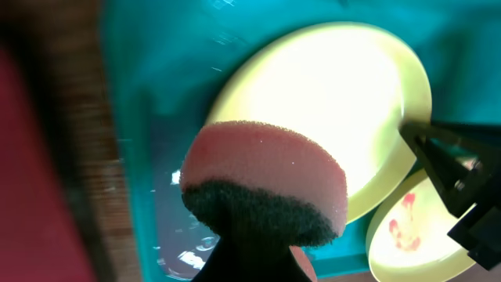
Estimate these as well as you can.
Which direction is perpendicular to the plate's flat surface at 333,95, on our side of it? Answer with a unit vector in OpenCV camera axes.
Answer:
x=0.18, y=0.51, z=-0.84
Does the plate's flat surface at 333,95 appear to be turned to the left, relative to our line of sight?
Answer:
no
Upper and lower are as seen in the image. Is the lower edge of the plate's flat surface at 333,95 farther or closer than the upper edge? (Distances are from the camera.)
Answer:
farther
